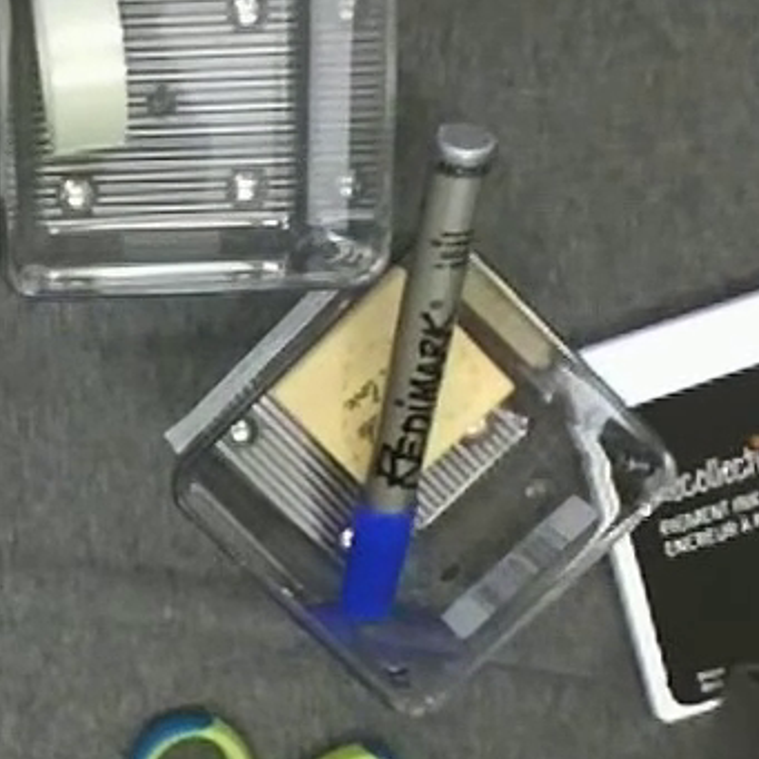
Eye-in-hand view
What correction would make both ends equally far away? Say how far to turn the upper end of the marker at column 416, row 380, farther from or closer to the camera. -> Turn it farther from the camera by 41 degrees
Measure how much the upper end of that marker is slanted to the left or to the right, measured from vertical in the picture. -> To the right by 12 degrees
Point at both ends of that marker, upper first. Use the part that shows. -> column 471, row 126 and column 363, row 624
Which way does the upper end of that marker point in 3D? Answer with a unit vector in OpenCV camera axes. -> [0.13, -0.75, -0.65]
